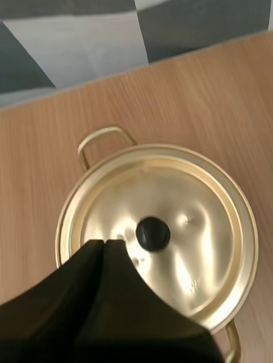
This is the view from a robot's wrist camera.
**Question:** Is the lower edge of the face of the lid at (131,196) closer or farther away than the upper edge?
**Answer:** Closer

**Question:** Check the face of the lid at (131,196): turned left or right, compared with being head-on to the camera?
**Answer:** Left

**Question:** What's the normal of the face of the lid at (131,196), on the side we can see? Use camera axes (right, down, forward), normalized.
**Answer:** [-0.22, -0.27, -0.94]

